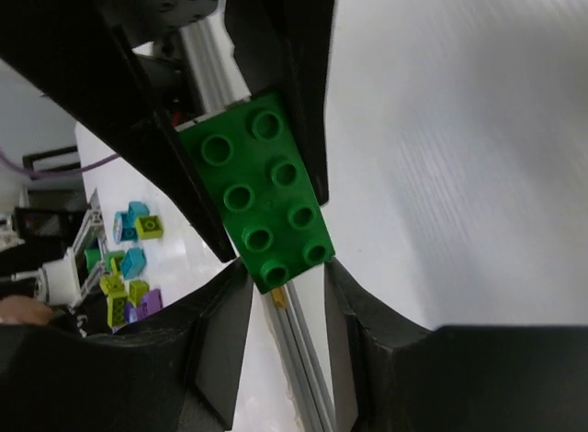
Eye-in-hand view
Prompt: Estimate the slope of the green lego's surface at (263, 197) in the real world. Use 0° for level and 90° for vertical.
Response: 68 degrees

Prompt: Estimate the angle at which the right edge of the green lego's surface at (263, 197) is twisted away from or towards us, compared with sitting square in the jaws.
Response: 20 degrees away

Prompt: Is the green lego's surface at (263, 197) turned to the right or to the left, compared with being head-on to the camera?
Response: Right

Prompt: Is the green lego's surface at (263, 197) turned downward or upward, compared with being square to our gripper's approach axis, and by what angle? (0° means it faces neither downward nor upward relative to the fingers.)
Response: 28 degrees up

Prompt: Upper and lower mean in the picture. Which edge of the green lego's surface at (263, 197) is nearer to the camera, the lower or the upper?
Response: Upper

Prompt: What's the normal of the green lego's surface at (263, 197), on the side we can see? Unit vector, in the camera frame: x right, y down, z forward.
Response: [0.32, 0.35, -0.88]

